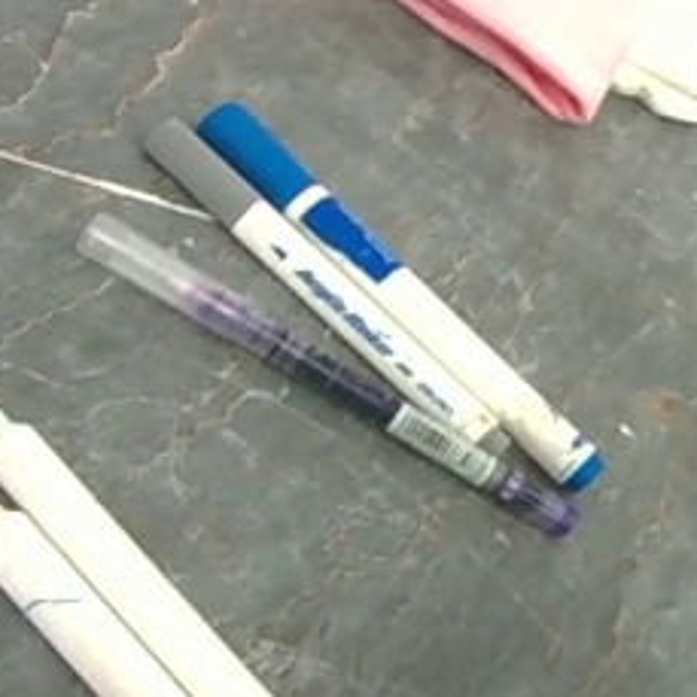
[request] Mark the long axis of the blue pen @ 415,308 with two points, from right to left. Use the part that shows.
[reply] 594,480 and 212,111
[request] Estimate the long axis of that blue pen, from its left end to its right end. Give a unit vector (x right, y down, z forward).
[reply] [0.69, 0.70, -0.18]
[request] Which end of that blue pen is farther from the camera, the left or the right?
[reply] left
